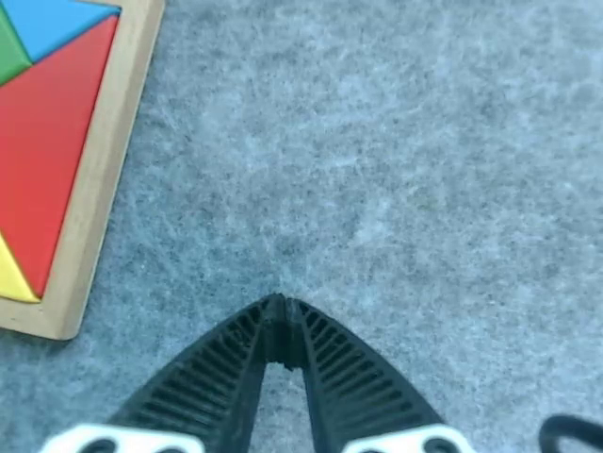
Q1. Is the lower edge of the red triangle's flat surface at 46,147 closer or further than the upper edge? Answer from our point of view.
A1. Closer

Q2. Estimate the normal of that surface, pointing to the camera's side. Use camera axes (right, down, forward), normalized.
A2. (-0.04, -0.14, -0.99)

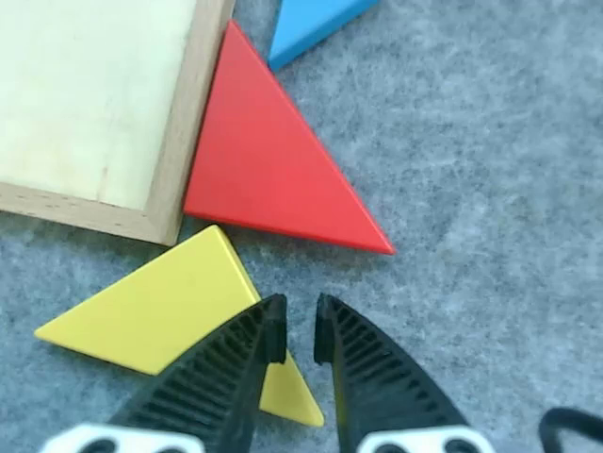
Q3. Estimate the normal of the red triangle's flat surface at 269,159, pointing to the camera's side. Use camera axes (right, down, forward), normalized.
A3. (-0.15, -0.15, -0.98)

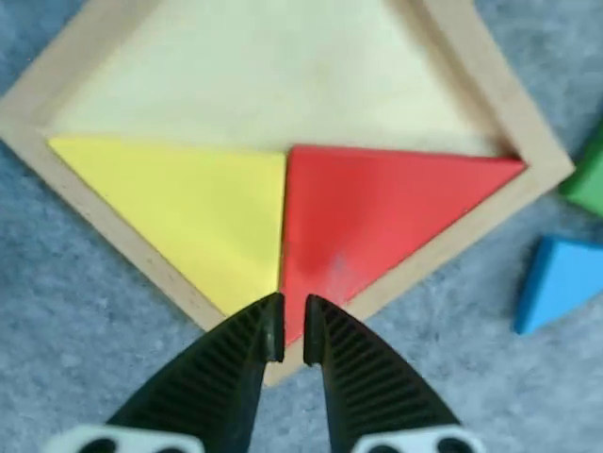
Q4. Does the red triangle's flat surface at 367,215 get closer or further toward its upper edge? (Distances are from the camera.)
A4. Closer

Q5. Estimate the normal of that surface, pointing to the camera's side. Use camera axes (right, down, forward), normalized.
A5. (-0.01, 0.32, -0.95)

